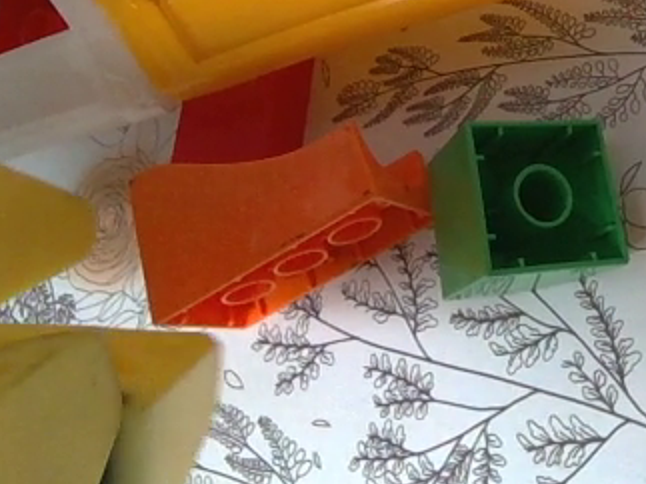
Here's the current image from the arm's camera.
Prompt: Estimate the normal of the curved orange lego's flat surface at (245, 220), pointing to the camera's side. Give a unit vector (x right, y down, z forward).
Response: (-0.58, -0.12, -0.80)

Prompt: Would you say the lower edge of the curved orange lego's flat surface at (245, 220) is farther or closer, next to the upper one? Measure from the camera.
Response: Closer.

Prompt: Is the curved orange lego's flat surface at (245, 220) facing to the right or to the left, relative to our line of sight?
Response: Left.

